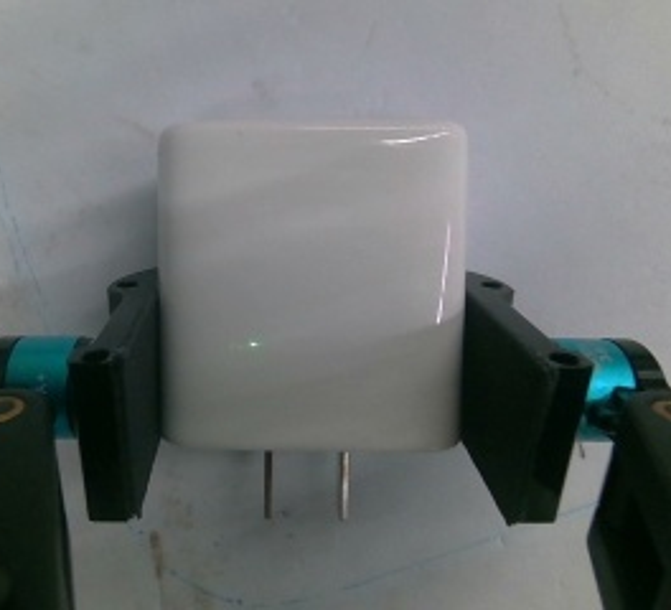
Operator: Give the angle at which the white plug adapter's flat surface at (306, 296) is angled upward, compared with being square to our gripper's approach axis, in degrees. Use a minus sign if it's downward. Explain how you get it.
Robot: Normal (right, down, forward): (0.10, 0.10, -0.99)
Fingers: (-0.14, -0.30, 0.94)
Result: 12
